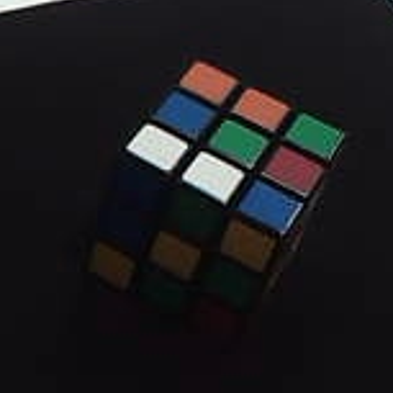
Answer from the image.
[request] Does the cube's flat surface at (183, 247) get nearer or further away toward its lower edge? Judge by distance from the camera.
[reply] Further away.
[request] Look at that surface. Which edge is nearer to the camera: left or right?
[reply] The right edge.
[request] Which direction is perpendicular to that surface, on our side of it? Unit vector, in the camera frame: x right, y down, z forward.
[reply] [-0.39, 0.56, -0.73]
